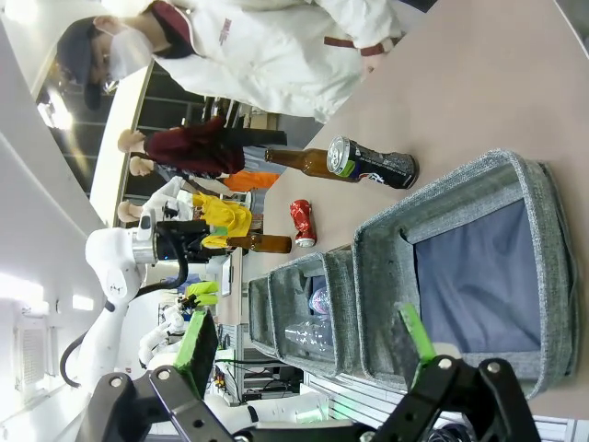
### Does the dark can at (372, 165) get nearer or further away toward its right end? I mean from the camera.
Further away.

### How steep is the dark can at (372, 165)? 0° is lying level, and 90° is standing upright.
85 deg.

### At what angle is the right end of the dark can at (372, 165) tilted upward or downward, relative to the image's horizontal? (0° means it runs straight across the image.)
14 deg down.

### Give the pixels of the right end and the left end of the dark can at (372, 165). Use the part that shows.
(417, 177) and (327, 154)

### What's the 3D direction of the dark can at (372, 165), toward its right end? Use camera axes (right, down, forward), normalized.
[0.95, 0.15, 0.27]

